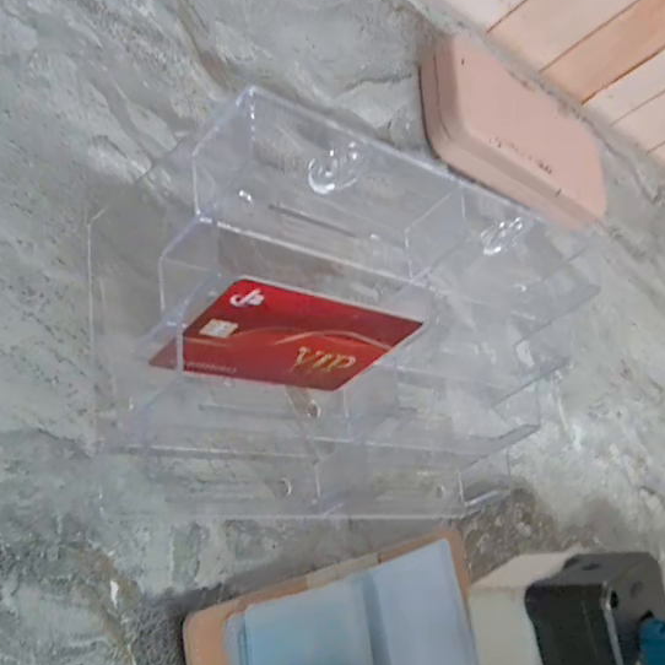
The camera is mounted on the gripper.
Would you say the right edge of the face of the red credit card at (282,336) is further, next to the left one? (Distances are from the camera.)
yes

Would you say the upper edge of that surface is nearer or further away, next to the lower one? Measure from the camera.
nearer

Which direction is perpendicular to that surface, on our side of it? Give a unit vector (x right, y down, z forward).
x=0.23, y=0.87, z=-0.44

